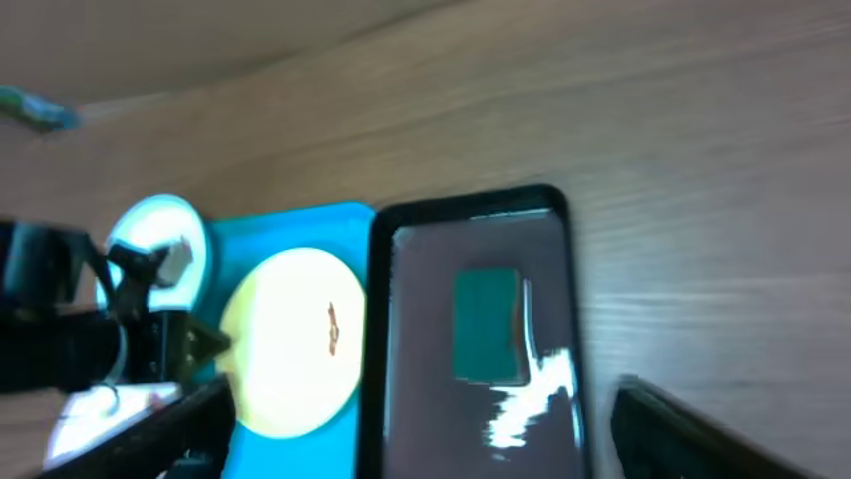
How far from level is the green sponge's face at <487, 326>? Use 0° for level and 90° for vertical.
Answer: 2°
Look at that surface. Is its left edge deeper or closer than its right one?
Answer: deeper
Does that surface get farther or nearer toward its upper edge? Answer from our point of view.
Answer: farther
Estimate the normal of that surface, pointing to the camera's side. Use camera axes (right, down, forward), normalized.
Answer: x=-0.33, y=-0.35, z=-0.88
